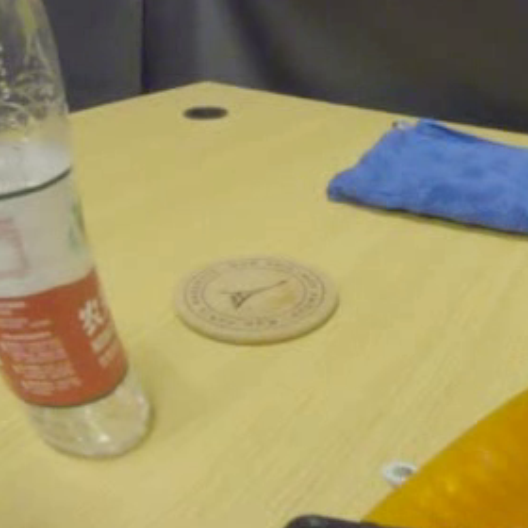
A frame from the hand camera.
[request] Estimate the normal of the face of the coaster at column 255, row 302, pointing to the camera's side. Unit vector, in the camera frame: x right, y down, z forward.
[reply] [-0.09, -0.86, -0.50]
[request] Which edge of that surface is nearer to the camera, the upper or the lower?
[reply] the lower edge
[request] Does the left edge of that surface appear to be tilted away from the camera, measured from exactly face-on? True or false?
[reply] true
